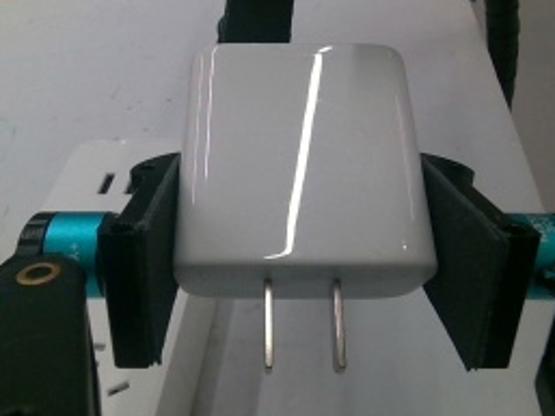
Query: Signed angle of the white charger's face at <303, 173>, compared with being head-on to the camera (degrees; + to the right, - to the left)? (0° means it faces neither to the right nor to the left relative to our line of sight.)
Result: 4
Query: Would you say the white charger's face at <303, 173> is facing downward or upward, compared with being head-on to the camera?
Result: Up
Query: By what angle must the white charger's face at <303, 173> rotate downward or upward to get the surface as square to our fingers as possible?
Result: Turn it 42 deg down
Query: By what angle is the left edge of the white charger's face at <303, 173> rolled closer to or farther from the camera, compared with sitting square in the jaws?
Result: 2 deg farther
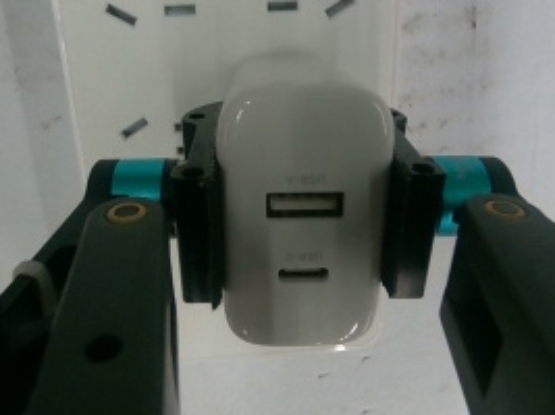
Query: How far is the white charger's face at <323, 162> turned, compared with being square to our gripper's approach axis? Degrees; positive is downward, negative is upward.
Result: 3
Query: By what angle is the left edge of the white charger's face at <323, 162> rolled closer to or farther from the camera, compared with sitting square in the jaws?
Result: 0 deg
